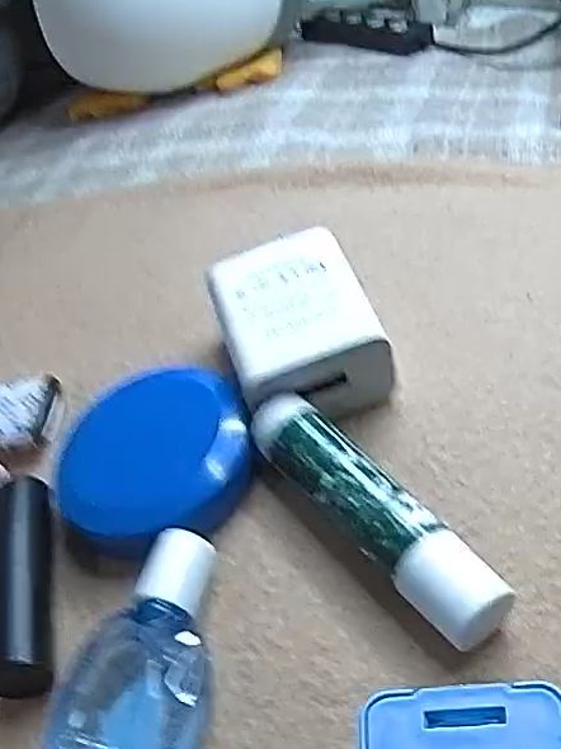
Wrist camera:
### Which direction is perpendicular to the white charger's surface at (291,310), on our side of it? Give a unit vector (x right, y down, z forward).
x=-0.24, y=-0.66, z=-0.71

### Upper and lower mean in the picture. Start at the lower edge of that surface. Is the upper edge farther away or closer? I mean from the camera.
Farther away.

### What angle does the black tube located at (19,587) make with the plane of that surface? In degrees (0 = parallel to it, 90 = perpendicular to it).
1 degree.

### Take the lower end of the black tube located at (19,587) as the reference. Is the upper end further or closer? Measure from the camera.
Further.

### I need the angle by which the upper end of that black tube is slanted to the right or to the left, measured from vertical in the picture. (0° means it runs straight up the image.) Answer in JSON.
{"direction": "right", "degrees": 2}

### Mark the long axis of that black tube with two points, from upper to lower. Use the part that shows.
(27,475) and (18,700)

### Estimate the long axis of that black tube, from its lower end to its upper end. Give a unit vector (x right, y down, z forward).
x=-0.11, y=-0.69, z=0.71

